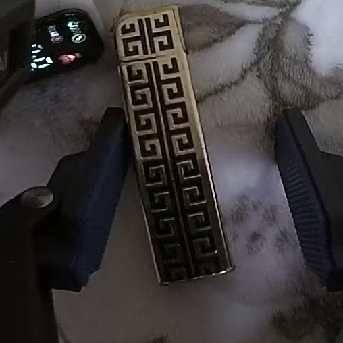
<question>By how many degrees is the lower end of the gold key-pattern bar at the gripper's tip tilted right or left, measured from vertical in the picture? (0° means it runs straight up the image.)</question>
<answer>10 deg right.</answer>
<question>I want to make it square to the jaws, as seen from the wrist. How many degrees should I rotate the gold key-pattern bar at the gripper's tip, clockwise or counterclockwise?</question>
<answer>Turn it 14 deg clockwise.</answer>
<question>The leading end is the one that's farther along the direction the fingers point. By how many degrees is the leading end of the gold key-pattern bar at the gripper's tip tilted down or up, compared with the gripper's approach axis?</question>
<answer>50 deg up.</answer>
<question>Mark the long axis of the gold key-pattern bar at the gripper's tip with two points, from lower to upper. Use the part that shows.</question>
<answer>(193,279) and (146,9)</answer>
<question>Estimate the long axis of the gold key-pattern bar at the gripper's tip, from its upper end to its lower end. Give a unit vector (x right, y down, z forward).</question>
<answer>x=0.17, y=0.98, z=-0.06</answer>
